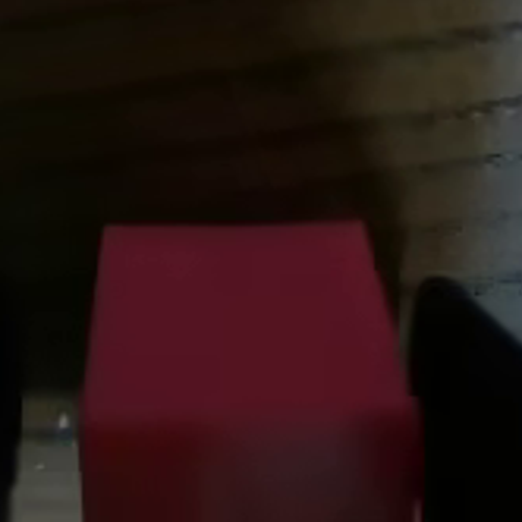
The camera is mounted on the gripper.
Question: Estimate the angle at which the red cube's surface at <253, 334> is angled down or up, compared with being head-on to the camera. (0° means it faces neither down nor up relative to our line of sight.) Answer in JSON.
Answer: {"direction": "up", "degrees": 51}

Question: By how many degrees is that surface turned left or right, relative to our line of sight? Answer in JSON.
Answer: {"direction": "right", "degrees": 2}

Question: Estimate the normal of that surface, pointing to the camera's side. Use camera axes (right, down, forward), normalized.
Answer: (0.02, -0.81, -0.58)

